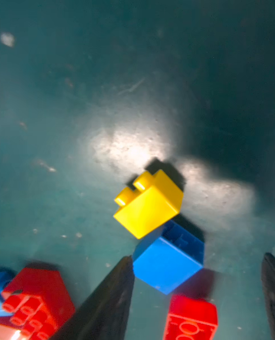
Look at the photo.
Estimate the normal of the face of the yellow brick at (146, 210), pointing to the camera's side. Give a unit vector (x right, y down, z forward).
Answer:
x=-0.33, y=0.48, z=-0.82
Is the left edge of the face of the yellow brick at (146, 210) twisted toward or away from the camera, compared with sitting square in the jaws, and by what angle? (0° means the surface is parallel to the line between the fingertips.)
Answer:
5 degrees away
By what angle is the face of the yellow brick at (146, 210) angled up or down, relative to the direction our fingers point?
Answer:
1 degree up
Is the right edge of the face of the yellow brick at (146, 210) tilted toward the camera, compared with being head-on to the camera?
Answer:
Yes
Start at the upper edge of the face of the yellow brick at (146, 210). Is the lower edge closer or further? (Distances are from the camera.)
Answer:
Further
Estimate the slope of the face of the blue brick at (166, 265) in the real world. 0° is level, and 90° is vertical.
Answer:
2 degrees
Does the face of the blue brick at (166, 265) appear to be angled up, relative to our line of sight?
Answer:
No
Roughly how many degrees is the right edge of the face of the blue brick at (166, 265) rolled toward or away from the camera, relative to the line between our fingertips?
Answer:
5 degrees toward
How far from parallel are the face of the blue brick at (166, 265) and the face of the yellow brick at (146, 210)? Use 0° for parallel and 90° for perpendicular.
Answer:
1 degree
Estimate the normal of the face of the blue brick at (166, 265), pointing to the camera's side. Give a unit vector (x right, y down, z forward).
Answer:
x=-0.32, y=0.46, z=-0.82
